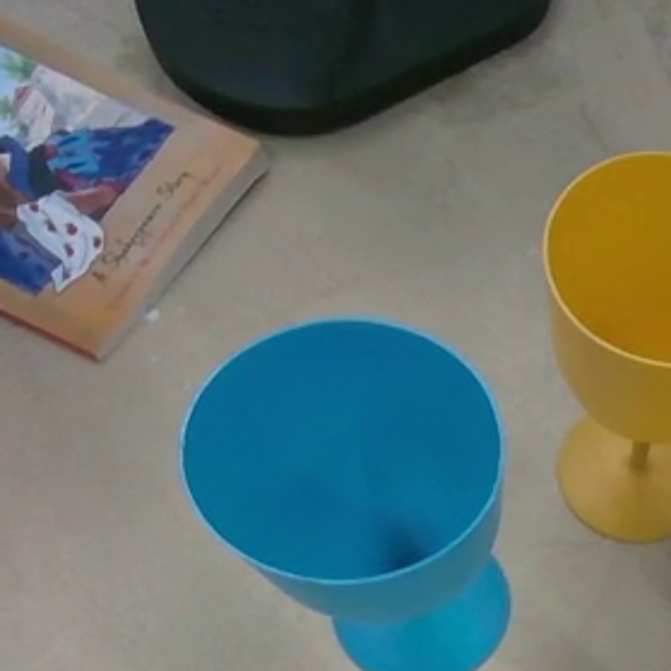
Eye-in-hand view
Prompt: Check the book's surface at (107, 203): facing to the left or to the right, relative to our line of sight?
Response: To the left.

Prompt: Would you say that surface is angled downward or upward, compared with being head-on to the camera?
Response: Upward.

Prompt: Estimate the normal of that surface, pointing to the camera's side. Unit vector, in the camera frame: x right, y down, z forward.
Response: [-0.24, -0.51, -0.83]

